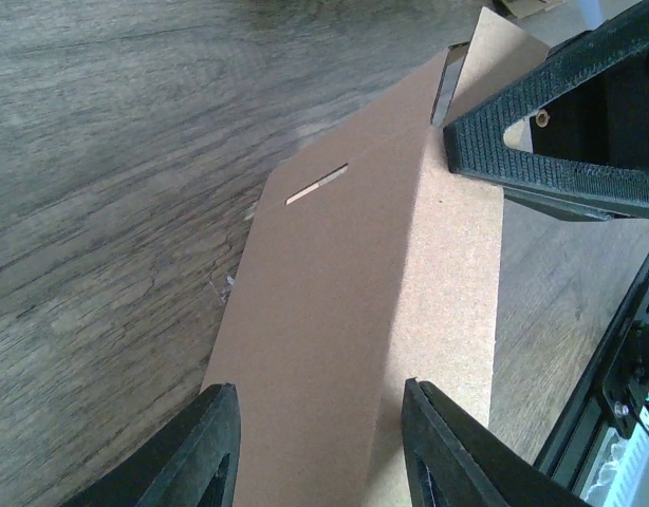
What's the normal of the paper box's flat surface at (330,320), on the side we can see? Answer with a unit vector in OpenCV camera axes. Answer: x=-0.80, y=-0.39, z=-0.46
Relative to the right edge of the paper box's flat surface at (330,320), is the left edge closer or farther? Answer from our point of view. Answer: farther
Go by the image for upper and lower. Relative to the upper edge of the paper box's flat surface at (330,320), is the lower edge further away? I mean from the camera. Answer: no
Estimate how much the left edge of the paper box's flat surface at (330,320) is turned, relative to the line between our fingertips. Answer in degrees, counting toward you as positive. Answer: -53
